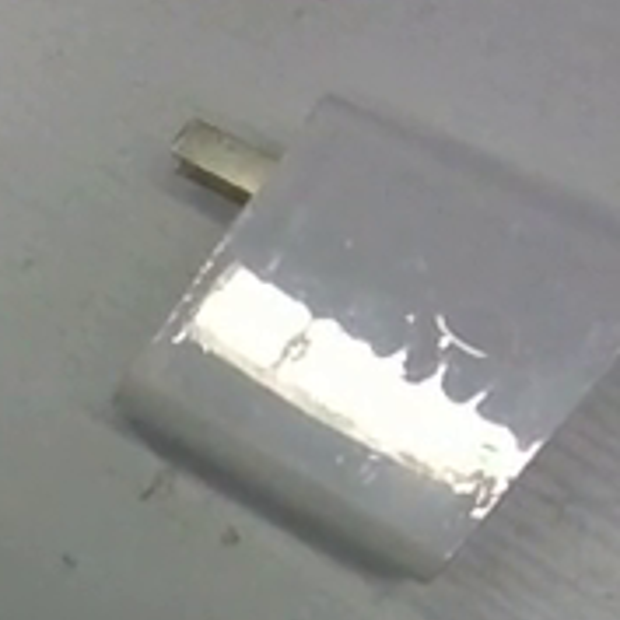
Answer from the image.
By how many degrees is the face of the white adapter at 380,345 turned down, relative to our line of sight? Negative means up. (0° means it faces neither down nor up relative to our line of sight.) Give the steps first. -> Normal (right, down, forward): [0.06, -0.15, -0.99]
Result: -7
